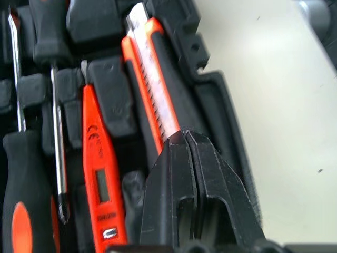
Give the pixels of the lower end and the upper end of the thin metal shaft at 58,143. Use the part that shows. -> 65,223 and 53,66
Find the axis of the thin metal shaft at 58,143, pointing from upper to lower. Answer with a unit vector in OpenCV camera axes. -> [0.20, 0.95, -0.24]
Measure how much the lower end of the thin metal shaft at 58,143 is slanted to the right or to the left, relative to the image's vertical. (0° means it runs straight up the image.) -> 5° right
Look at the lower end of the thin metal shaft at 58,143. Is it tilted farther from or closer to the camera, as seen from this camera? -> Closer
